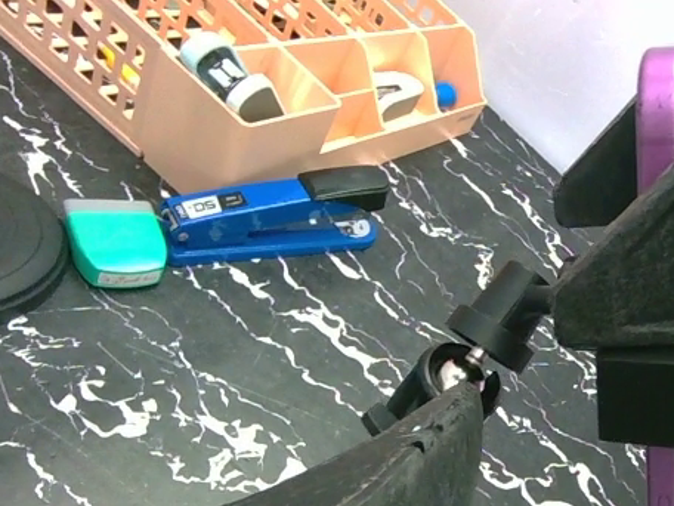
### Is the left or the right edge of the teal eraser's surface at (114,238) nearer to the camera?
Left.

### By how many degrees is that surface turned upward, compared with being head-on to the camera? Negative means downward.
38

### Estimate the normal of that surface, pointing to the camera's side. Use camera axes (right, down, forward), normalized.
[0.33, -0.60, -0.72]

